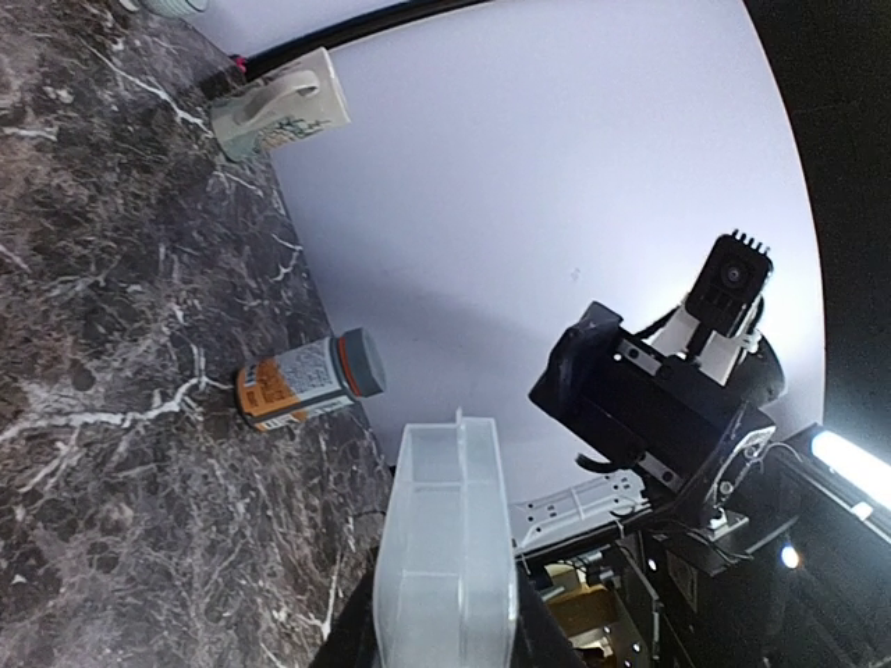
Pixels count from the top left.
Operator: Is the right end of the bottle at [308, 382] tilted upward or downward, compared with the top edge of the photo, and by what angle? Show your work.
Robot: Ends: right [378, 356]; left [238, 408]
Result: 20° up
